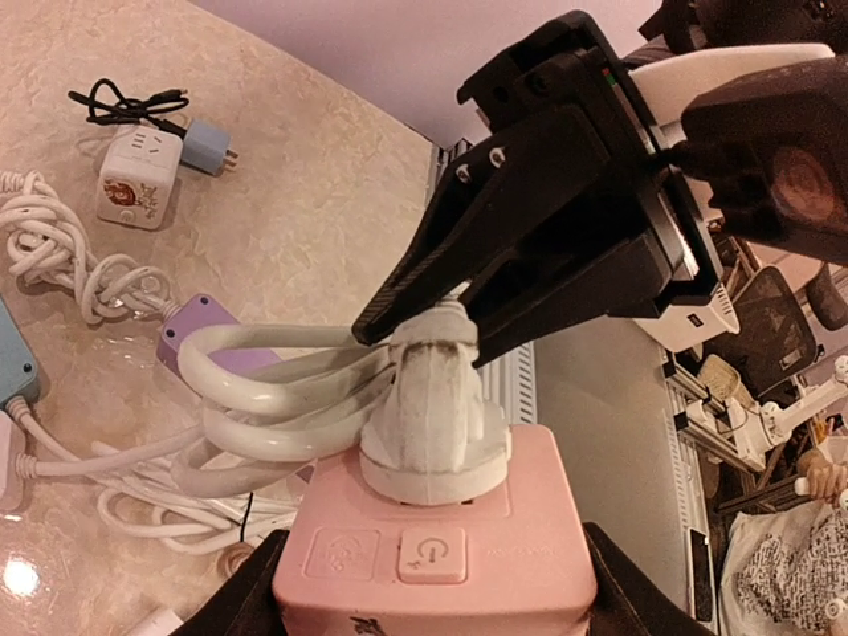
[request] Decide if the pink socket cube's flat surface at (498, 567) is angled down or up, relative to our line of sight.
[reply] up
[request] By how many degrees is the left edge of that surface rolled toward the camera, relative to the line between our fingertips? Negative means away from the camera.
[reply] 0
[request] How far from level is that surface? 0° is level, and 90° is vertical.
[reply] 46°
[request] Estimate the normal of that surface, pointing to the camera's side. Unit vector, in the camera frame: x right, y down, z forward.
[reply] x=-0.02, y=-0.90, z=-0.43
